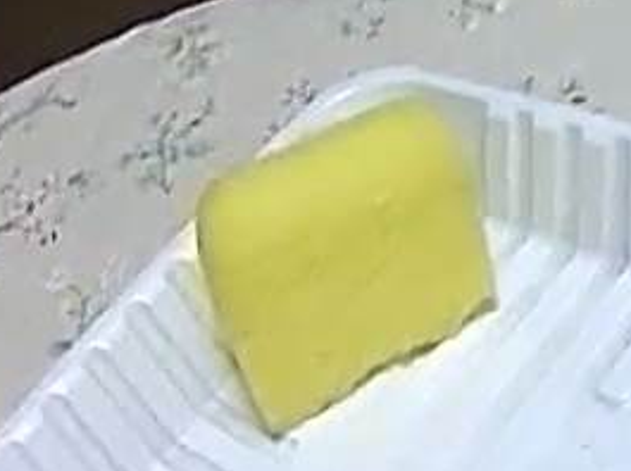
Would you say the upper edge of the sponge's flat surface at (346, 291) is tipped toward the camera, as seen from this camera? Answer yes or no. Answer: Yes.
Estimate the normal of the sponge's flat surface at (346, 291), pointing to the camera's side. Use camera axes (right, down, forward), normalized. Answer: [0.25, 0.48, -0.84]
